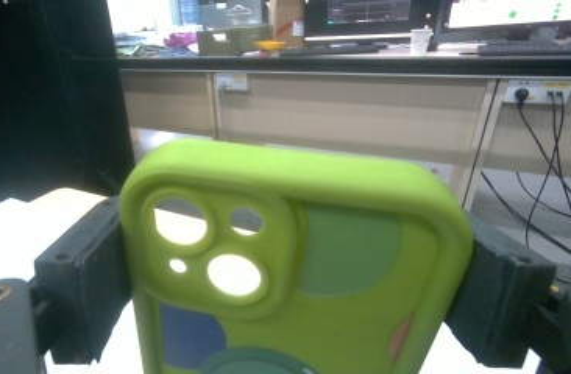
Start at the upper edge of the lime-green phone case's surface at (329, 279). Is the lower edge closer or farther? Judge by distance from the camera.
farther
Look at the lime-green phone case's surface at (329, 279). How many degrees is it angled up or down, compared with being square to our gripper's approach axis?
4° down
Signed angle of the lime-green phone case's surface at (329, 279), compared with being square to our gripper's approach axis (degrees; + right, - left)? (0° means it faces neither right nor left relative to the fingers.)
-9
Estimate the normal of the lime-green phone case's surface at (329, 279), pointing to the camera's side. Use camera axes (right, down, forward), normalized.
(-0.02, 0.37, -0.93)
